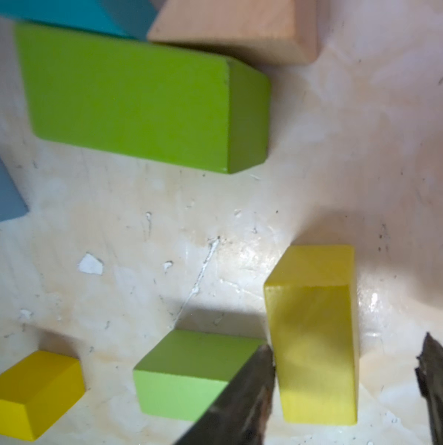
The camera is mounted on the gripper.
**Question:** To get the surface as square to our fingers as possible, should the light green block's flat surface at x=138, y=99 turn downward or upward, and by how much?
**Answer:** Turn it 10° downward.

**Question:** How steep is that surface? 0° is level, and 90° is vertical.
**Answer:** 0°.

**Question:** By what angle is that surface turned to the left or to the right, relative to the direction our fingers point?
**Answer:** 4° to the left.

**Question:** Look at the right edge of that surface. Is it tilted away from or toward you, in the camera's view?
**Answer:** Toward me.

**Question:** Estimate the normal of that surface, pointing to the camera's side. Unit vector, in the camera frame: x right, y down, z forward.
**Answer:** x=-0.50, y=0.31, z=-0.81

